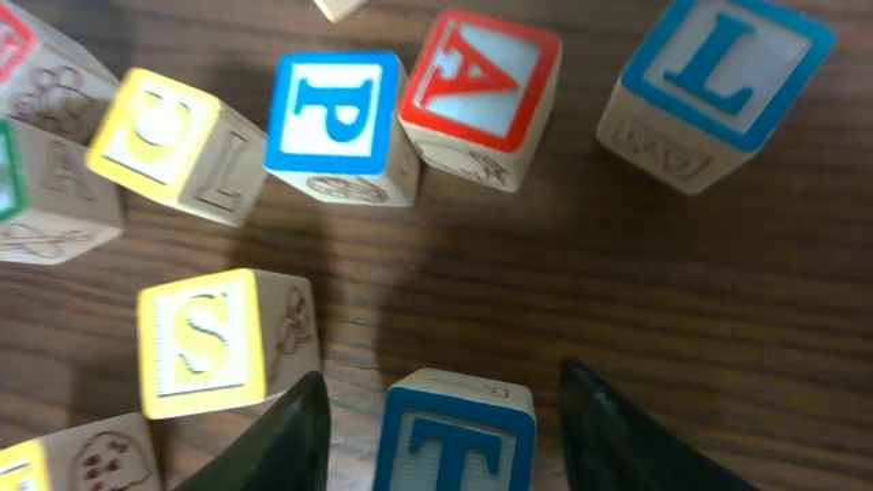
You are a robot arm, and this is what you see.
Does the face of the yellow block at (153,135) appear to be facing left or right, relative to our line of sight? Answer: Left.
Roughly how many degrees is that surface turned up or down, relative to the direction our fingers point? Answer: Up by 33°.
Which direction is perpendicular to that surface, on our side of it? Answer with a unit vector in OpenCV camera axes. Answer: x=-0.17, y=-0.15, z=-0.98
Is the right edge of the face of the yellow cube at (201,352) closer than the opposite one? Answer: Yes.
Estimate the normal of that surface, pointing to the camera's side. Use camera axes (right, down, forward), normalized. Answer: x=-0.16, y=-0.13, z=-0.98
